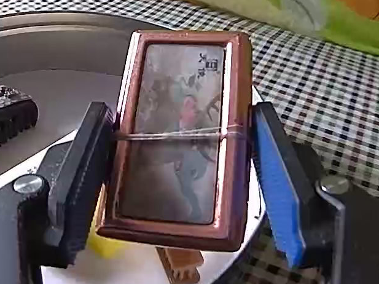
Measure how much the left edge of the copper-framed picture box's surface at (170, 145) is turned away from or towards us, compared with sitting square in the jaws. 9 deg away
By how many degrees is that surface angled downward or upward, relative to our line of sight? 18 deg up
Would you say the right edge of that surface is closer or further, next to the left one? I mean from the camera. closer
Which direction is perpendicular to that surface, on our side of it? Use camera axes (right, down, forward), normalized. [-0.12, -0.32, -0.94]
